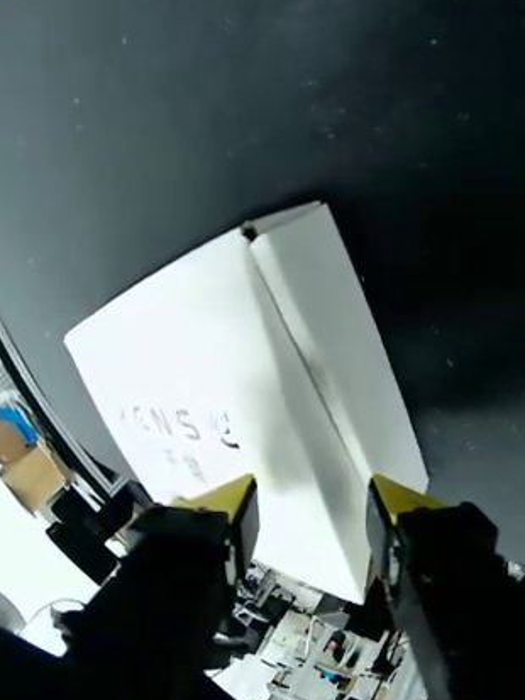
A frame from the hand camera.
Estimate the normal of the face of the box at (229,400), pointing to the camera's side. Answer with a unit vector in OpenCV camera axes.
[-0.64, 0.35, -0.69]

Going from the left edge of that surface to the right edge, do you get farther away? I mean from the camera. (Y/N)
N

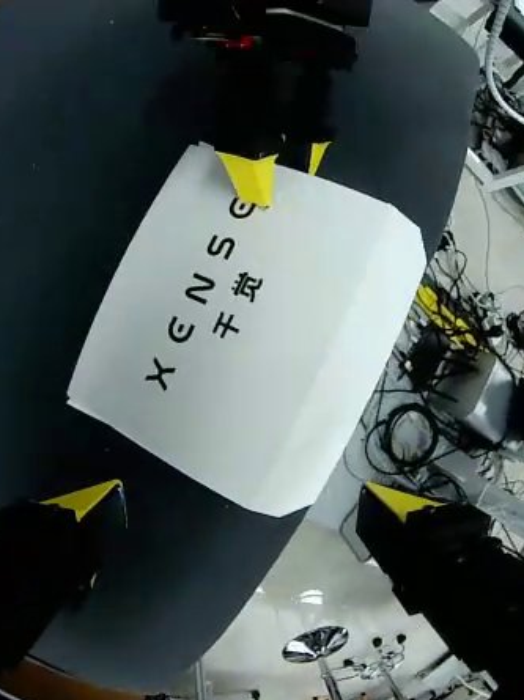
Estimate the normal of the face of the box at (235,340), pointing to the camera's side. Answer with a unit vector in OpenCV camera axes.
[-0.20, -0.10, -0.98]

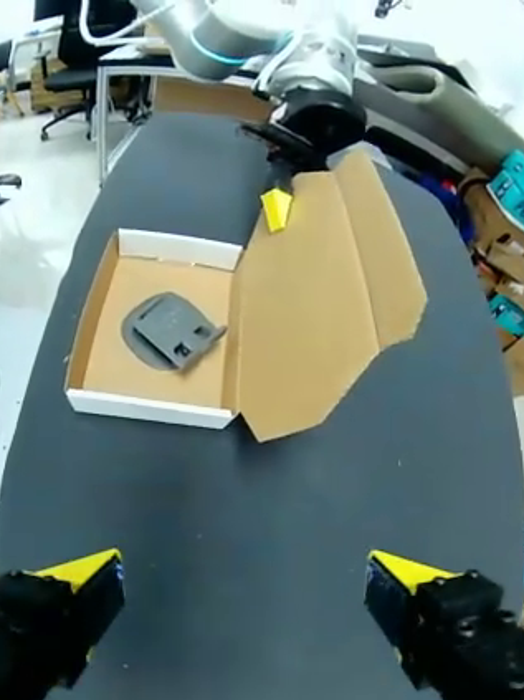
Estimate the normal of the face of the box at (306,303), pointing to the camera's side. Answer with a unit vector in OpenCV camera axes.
[-0.82, -0.28, -0.51]

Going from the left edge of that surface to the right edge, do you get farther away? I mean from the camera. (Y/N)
N

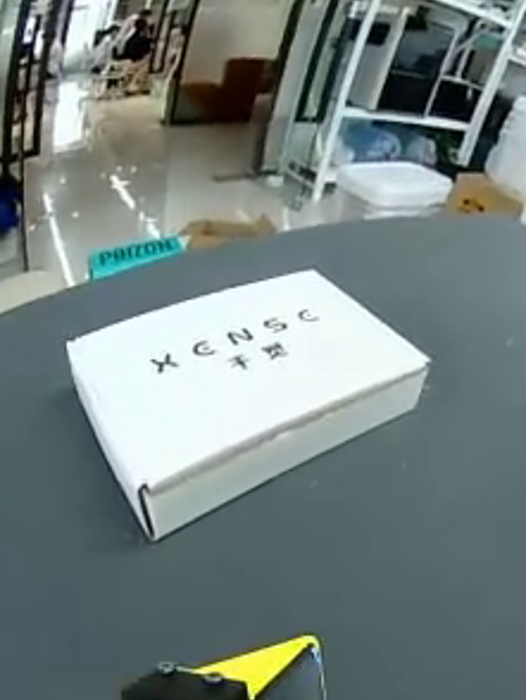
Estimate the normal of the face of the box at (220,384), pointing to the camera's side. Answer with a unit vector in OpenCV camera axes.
[0.03, -0.82, -0.58]

